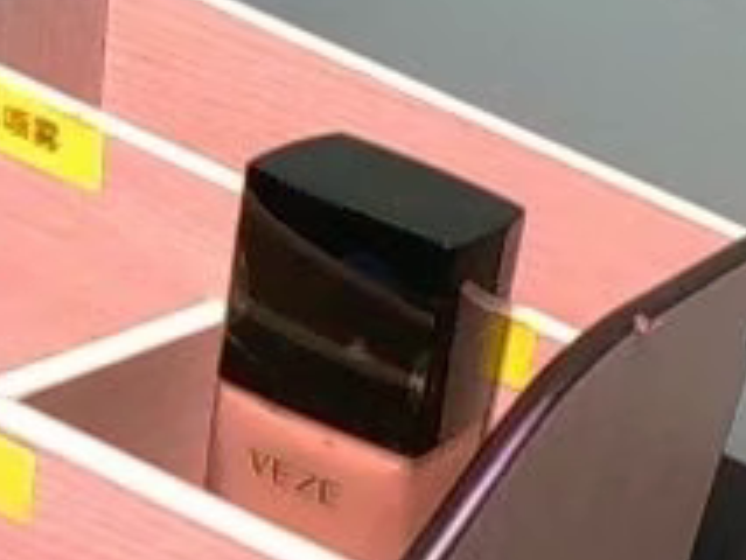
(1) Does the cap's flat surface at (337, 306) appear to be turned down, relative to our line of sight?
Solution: yep
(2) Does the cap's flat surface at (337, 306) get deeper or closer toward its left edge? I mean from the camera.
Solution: deeper
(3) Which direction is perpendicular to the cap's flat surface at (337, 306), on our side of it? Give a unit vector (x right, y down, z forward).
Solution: [-0.49, 0.29, -0.82]
